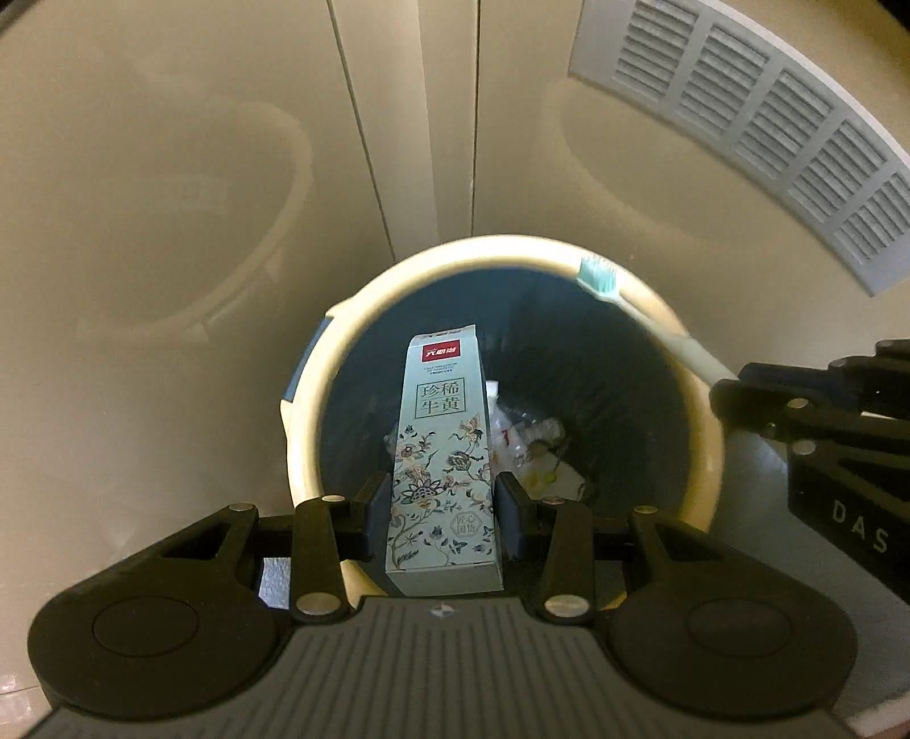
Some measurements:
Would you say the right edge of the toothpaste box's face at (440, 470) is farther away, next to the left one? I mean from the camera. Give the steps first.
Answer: Normal (right, down, forward): [-0.20, -0.77, -0.60]
Result: no
